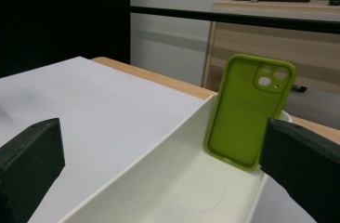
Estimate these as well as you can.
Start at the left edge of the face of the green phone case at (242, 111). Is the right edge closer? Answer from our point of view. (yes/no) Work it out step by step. Normal (right, down, forward): [-0.47, 0.31, -0.83]
Result: Yes
